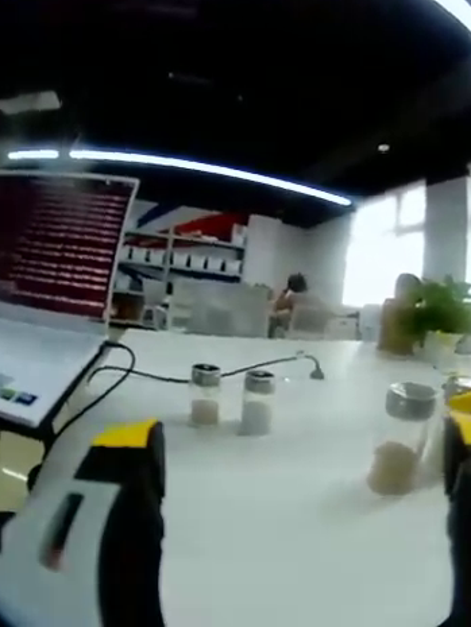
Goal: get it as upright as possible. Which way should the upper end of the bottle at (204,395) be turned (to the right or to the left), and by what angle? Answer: Turn it to the left by 2°
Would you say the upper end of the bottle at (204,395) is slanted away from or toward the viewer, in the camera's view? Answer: Toward the viewer
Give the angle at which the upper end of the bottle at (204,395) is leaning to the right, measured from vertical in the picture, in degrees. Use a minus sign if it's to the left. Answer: 3
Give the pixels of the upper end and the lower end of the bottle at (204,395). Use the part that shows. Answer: (206,364) and (203,426)
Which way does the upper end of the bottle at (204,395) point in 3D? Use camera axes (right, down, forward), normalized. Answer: [0.13, -0.99, -0.07]
